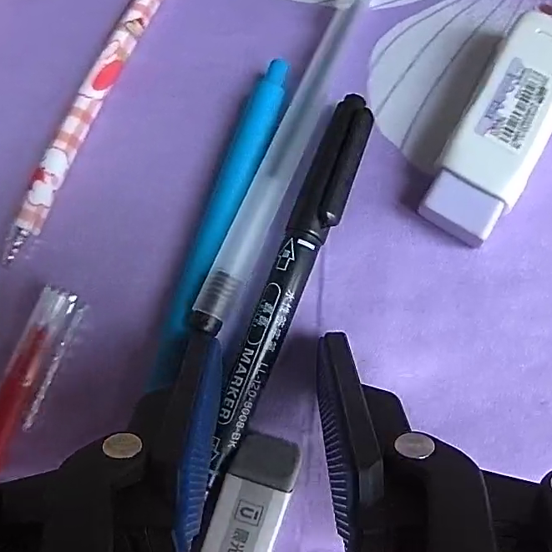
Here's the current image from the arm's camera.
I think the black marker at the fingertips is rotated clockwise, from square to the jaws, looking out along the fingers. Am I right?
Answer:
Yes.
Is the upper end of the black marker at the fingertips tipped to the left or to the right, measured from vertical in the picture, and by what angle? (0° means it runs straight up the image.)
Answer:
To the right by 22°.
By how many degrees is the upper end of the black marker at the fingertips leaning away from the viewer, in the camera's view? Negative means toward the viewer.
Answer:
10
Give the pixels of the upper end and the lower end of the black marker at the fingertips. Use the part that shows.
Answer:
(358, 95) and (194, 513)
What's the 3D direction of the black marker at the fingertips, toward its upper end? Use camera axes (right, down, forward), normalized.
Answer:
x=0.36, y=-0.91, z=0.19
